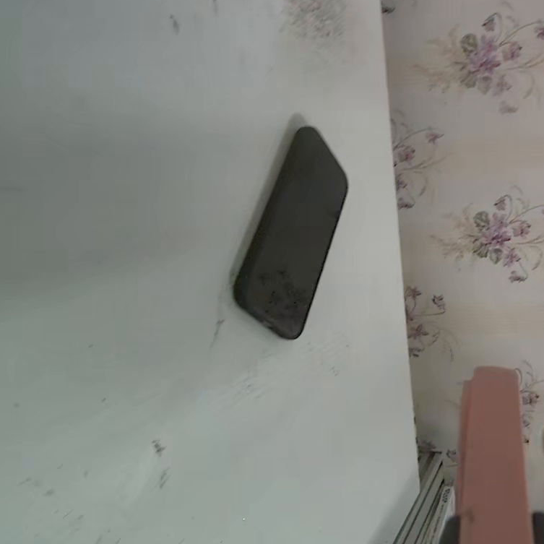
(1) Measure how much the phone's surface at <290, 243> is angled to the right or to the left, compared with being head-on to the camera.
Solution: To the right by 53°.
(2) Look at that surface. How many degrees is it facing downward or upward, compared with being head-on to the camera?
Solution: Upward by 2°.
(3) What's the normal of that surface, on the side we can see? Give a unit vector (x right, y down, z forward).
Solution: x=0.78, y=0.00, z=-0.63
